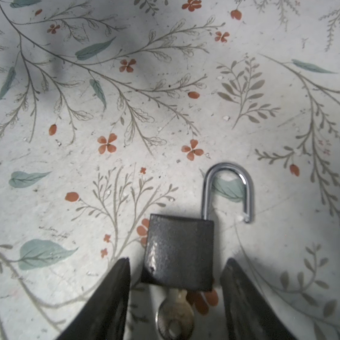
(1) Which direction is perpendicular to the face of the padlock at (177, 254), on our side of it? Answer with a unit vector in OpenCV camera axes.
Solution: (-0.09, -0.29, -0.95)
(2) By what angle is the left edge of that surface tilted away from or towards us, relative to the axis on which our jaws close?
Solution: away by 4°
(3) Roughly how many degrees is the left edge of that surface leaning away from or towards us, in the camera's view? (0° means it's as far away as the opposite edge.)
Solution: away by 3°
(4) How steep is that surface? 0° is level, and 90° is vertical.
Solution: 4°
